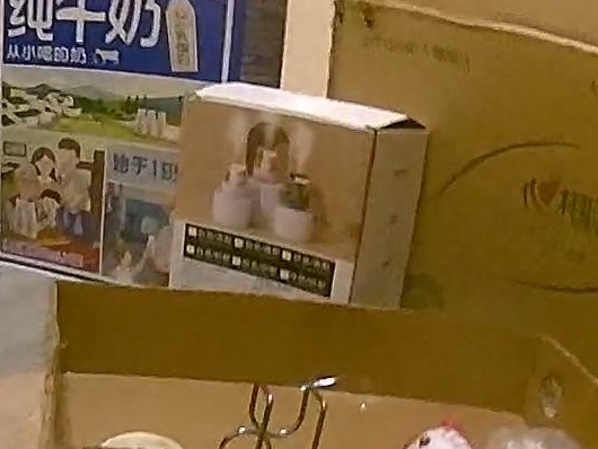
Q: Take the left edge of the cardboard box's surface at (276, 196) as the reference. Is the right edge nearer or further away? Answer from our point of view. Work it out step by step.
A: Normal (right, down, forward): [-0.37, 0.13, -0.92]
Result: Nearer.
